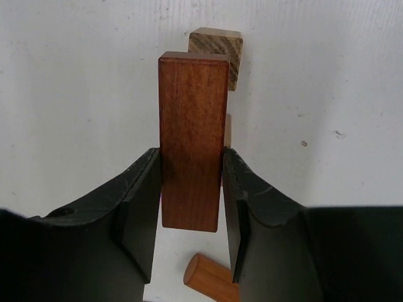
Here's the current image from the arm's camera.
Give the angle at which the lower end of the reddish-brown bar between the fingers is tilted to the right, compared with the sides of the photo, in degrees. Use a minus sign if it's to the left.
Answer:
-4
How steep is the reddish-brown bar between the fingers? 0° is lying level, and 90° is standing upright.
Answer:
4 deg.
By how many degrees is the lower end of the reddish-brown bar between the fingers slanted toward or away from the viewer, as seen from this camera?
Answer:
Away by 31 deg.
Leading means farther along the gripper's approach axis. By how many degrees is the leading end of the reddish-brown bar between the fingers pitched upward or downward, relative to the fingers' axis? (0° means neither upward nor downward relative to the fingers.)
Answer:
Up by 64 deg.
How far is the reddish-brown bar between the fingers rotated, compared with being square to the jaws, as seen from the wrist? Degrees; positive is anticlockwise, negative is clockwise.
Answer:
-5
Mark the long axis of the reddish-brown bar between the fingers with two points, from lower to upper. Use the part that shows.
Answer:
(186, 231) and (197, 53)
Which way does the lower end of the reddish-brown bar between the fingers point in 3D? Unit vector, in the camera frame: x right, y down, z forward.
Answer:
[-0.07, 0.86, 0.50]
